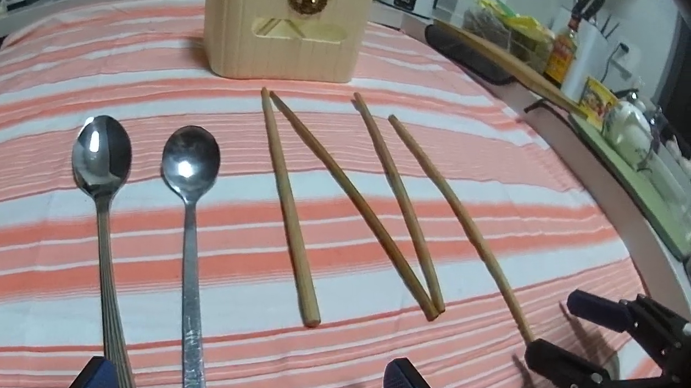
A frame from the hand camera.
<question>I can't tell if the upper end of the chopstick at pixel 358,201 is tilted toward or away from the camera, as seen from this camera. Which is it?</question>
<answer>away</answer>
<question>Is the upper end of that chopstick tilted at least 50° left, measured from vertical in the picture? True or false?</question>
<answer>false</answer>
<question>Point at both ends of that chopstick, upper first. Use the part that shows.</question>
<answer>269,92 and 434,319</answer>
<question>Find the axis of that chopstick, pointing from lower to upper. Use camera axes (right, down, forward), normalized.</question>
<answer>x=-0.48, y=-0.66, z=0.58</answer>
